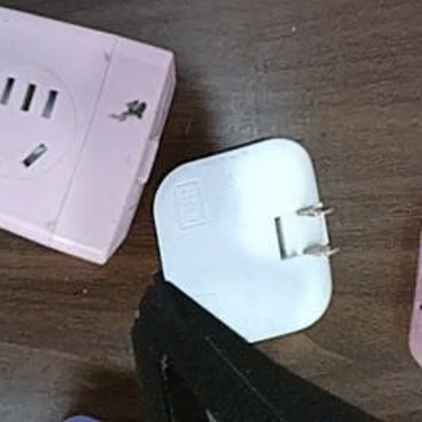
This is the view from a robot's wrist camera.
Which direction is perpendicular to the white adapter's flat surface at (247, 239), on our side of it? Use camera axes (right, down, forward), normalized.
x=0.07, y=0.12, z=-0.99
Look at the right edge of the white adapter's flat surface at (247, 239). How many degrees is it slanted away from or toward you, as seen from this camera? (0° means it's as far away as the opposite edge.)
8° away from me
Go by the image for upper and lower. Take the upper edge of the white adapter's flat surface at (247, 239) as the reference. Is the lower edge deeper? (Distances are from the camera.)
yep
